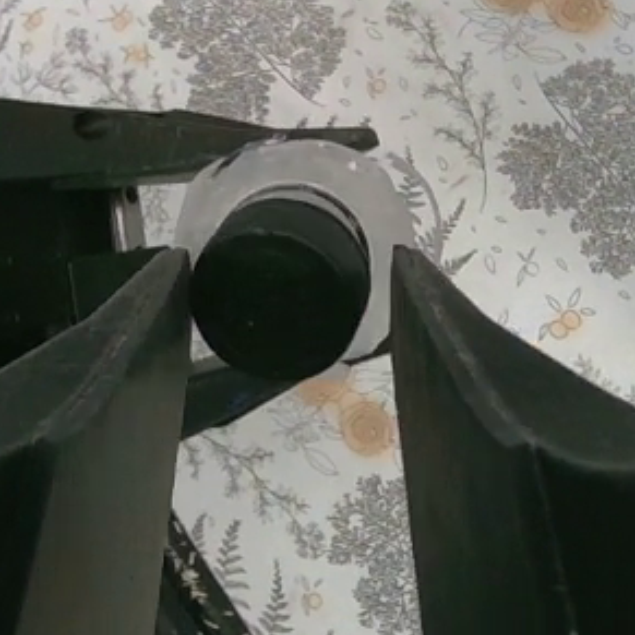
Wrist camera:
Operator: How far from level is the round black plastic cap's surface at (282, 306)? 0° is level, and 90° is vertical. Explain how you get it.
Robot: Normal (right, down, forward): (-0.02, 0.39, -0.92)
Up: (-0.31, -0.05, -0.95)
Result: 31°
